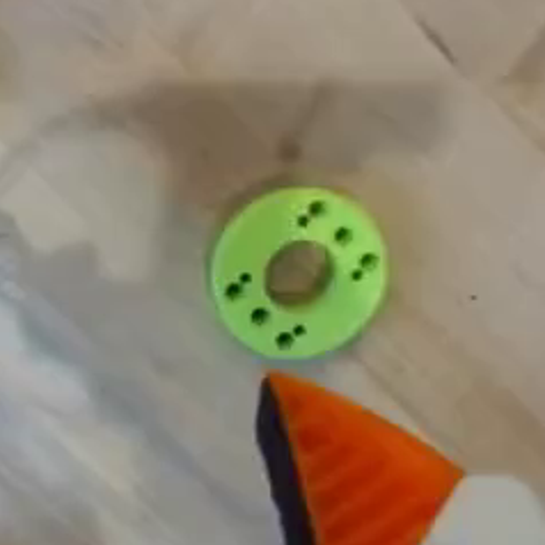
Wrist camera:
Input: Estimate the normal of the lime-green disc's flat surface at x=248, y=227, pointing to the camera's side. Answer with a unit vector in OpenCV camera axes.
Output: (0.14, 0.17, -0.98)
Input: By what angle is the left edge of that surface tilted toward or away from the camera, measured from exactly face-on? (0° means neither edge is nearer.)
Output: 6° toward the camera
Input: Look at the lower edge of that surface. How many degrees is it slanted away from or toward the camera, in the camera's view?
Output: 7° away from the camera
